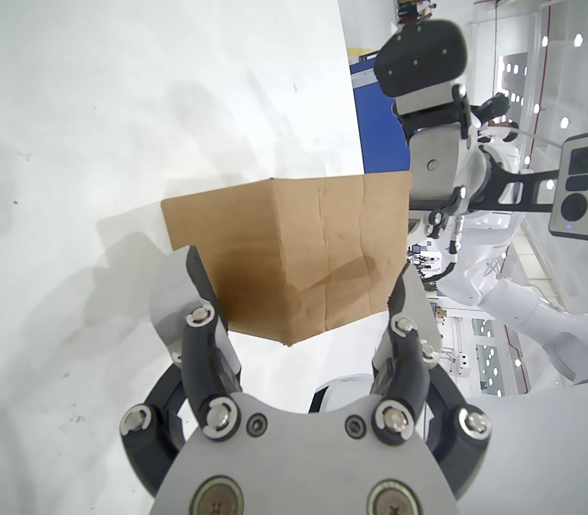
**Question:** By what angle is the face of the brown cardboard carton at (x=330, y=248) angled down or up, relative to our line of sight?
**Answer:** 10° down.

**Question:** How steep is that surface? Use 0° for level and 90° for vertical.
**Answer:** 31°.

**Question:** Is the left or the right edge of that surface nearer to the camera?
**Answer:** Left.

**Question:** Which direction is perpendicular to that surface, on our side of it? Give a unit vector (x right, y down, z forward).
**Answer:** x=0.51, y=0.16, z=-0.85

